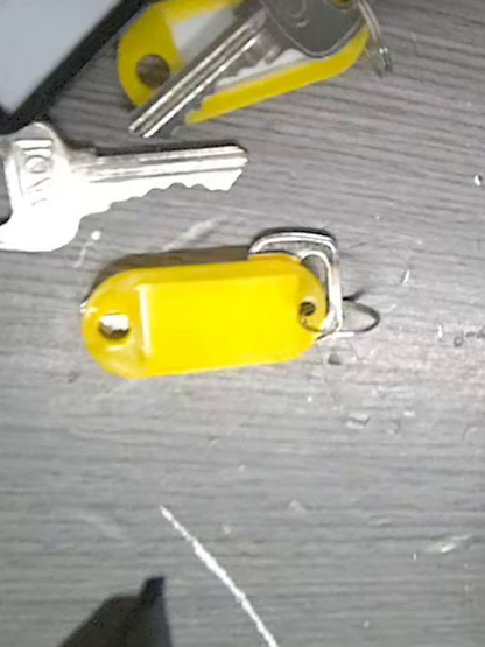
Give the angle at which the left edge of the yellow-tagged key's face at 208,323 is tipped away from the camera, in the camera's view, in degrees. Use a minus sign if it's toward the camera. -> 0
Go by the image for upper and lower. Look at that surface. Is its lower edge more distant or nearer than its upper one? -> more distant
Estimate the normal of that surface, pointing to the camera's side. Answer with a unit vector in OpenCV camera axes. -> (0.04, 0.41, -0.91)
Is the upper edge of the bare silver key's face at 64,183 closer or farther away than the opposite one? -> closer
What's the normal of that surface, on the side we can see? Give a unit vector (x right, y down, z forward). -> (0.09, 0.43, -0.90)
